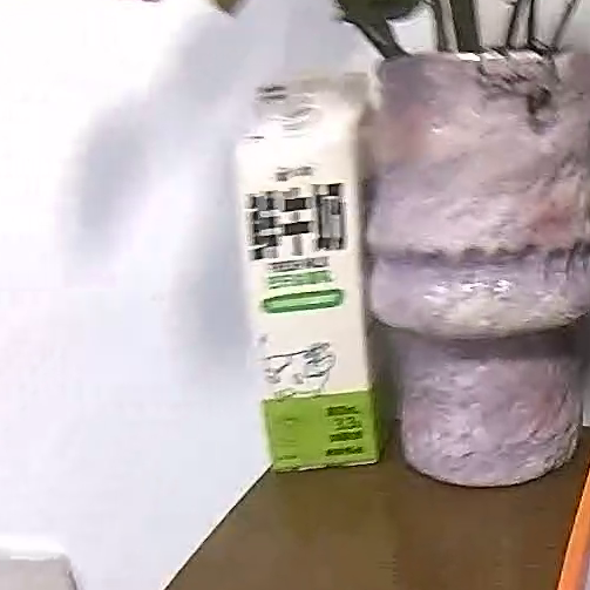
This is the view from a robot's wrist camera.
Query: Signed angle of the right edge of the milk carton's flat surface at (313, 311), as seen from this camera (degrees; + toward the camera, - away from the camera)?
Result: 16
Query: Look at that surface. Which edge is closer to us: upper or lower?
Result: Upper
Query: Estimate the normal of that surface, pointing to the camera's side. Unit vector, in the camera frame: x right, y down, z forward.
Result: [-0.28, 0.26, -0.92]
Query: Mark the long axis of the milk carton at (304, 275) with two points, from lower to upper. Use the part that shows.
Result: (322, 471) and (303, 79)
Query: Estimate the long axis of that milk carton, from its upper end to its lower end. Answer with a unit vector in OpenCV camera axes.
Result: [0.11, 0.97, 0.23]
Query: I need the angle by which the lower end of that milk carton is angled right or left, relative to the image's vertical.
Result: 3 deg right
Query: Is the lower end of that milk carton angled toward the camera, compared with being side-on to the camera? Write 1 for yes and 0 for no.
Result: 0
